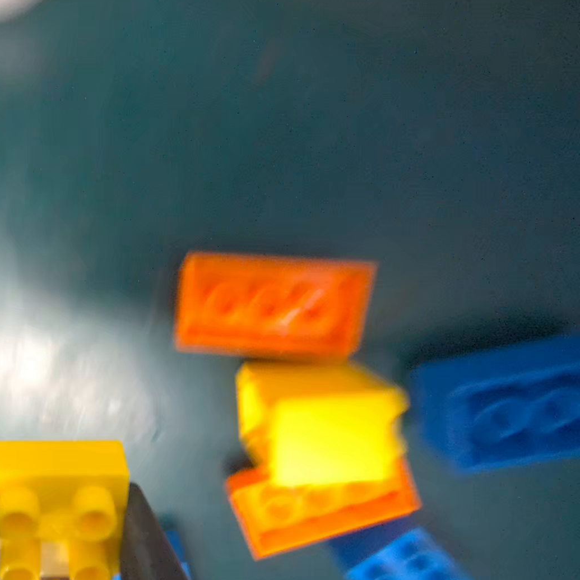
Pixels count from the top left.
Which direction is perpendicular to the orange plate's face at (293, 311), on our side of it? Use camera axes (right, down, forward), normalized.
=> (0.46, 0.13, -0.88)
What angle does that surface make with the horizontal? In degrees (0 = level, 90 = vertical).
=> 3°
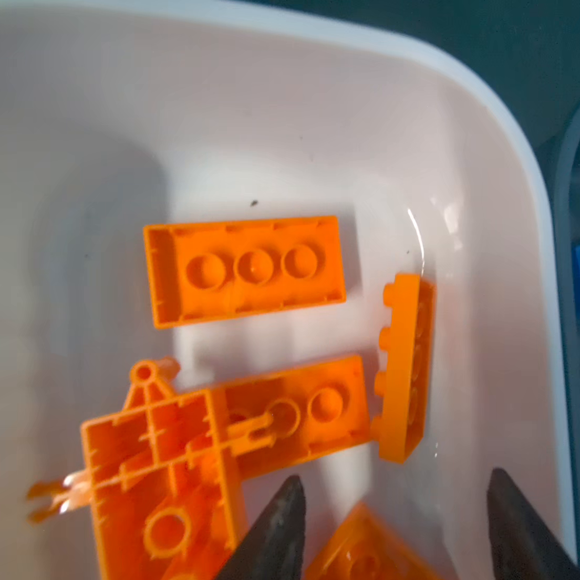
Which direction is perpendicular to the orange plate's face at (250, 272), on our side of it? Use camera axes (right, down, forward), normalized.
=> (0.08, 0.01, -1.00)
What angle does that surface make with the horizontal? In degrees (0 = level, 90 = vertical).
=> 3°
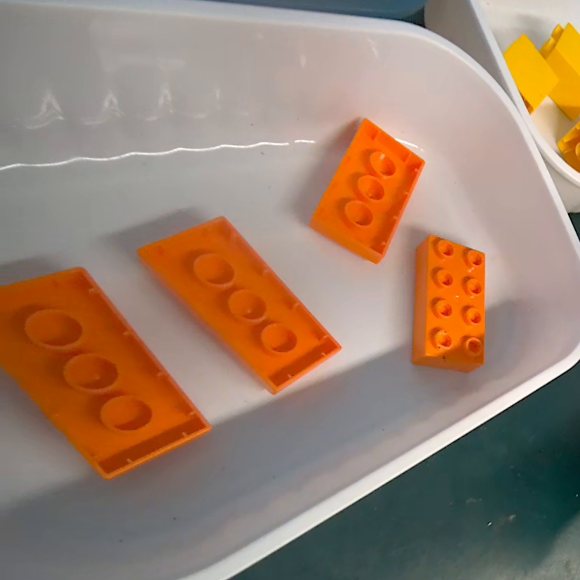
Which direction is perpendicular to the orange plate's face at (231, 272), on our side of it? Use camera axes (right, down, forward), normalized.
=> (0.02, -0.30, -0.95)
